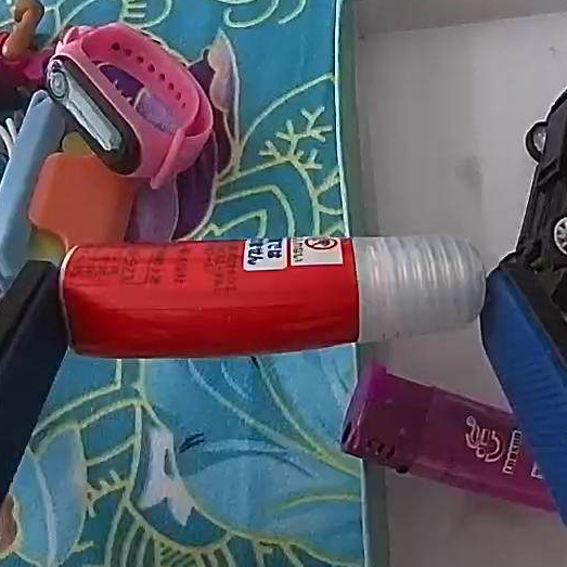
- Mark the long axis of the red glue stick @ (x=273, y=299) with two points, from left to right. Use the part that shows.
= (x=61, y=303) and (x=485, y=281)
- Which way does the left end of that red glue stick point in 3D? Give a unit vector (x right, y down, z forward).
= x=-1.00, y=0.05, z=-0.03
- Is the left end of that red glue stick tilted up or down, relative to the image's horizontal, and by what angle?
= 3° down.
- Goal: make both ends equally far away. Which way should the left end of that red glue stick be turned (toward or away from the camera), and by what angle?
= Turn it 1° away from the camera.
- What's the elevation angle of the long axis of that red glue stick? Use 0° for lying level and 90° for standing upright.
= 10°.
